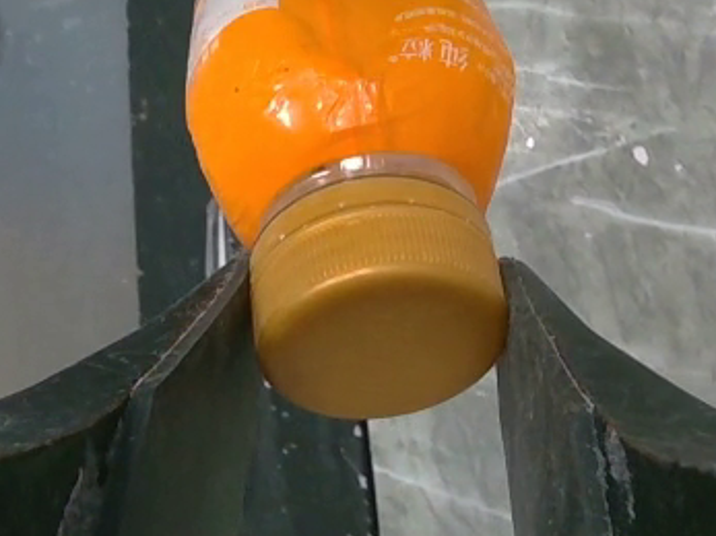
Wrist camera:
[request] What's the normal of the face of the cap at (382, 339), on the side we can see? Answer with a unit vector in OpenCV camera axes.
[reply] [0.09, 0.70, -0.71]
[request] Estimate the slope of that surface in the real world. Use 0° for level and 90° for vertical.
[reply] 59 deg
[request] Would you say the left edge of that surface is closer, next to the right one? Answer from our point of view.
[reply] yes
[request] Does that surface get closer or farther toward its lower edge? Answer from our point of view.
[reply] farther
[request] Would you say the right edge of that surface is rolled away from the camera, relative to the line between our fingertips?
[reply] yes
